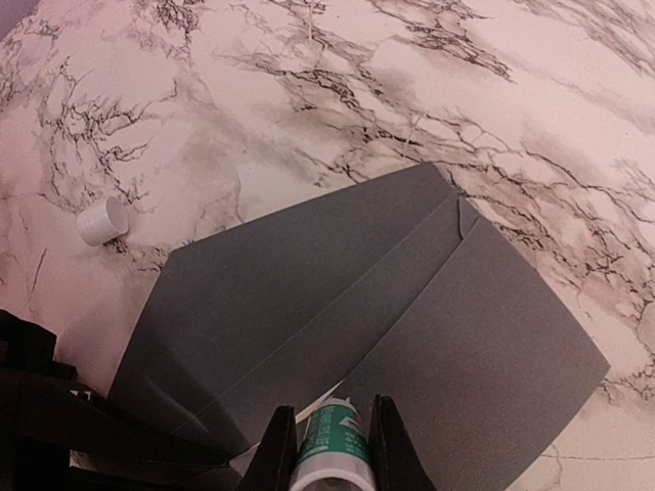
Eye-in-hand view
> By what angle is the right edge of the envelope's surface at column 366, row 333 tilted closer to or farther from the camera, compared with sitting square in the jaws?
Closer by 7 degrees.
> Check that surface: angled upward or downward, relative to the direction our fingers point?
Up.
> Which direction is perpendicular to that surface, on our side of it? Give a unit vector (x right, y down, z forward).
(-0.10, -0.29, -0.95)
